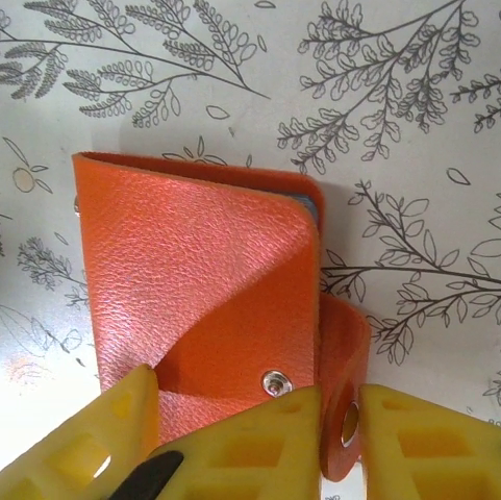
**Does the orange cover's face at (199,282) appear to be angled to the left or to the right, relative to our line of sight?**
Left

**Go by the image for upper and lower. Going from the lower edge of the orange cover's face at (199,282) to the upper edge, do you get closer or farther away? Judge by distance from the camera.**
Closer

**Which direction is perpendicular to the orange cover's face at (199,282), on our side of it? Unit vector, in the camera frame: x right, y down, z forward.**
[-0.50, 0.29, -0.82]

